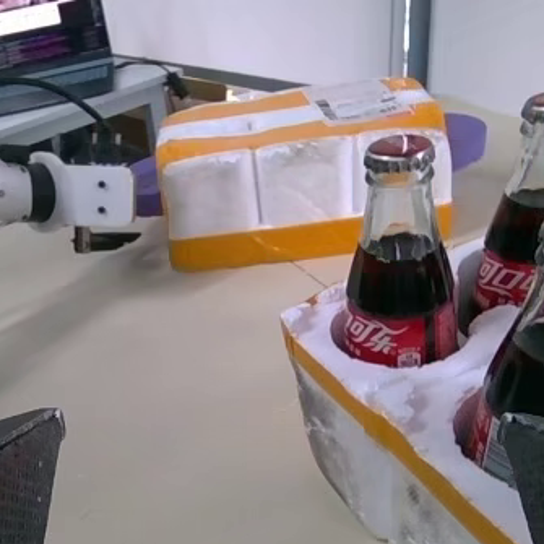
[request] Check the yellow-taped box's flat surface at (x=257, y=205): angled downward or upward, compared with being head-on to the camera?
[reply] down
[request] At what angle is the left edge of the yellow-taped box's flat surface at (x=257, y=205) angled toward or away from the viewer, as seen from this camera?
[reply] toward by 4 deg
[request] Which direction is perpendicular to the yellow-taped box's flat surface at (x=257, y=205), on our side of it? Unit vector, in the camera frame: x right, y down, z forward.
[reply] [0.09, 0.35, -0.93]
